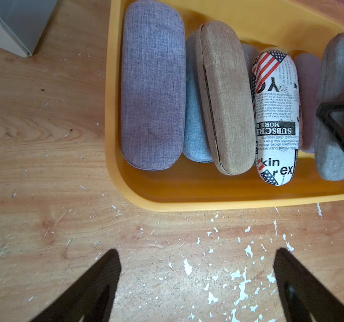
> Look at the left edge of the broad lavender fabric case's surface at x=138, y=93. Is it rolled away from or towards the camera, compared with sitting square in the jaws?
Towards the camera.
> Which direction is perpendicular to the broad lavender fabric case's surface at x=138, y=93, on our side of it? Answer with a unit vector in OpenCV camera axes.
x=0.22, y=-0.03, z=-0.97
